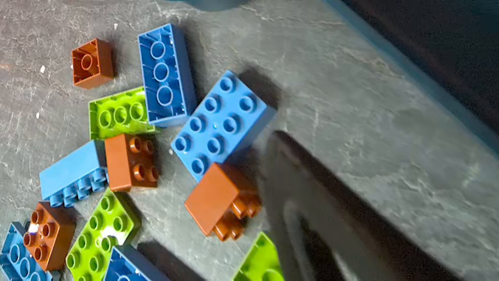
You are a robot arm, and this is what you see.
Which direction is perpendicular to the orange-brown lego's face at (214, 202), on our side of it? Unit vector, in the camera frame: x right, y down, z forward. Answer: [-0.35, -0.09, -0.93]
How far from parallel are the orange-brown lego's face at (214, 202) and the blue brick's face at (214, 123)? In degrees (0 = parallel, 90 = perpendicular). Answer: 1°
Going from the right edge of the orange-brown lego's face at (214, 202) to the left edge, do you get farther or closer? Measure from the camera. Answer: Farther
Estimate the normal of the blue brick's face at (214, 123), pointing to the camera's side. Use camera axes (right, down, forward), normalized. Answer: [-0.35, -0.07, -0.94]
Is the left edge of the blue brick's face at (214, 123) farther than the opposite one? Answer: Yep
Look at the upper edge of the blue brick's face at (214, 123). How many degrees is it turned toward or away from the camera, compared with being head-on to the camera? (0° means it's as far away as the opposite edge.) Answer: 6° away
